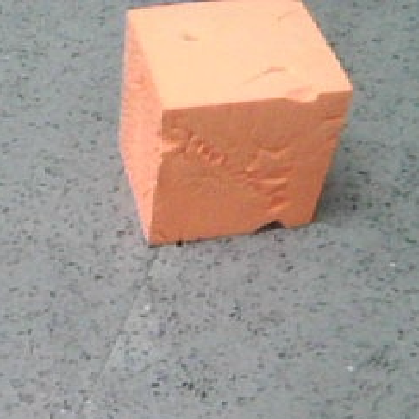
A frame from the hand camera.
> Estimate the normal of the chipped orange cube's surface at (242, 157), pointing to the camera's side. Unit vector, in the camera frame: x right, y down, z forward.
(0.28, 0.66, -0.70)
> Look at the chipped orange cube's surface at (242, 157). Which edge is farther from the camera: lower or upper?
lower
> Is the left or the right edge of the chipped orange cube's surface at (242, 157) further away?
right
